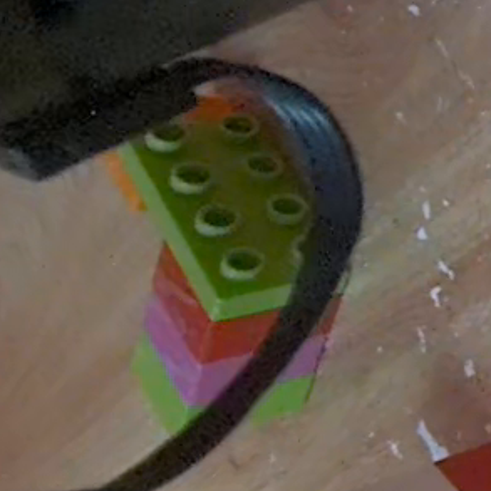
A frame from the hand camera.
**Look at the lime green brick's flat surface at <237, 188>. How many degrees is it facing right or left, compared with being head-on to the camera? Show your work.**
Normal (right, down, forward): [0.05, -0.59, -0.81]
Result: right by 4 degrees

